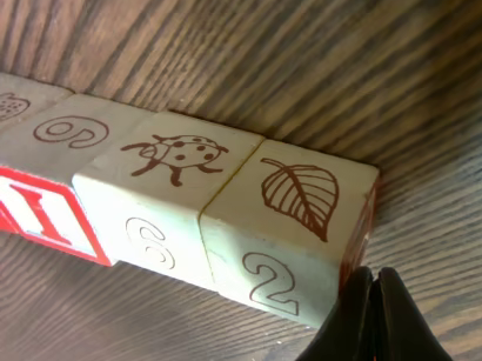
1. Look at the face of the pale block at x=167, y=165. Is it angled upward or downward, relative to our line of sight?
upward
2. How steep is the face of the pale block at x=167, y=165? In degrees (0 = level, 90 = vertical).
84 degrees
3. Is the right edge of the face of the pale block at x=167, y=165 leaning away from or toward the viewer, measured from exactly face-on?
toward the viewer
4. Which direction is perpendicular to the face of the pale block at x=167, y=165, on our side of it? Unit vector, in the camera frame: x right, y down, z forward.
(-0.17, -0.66, -0.73)
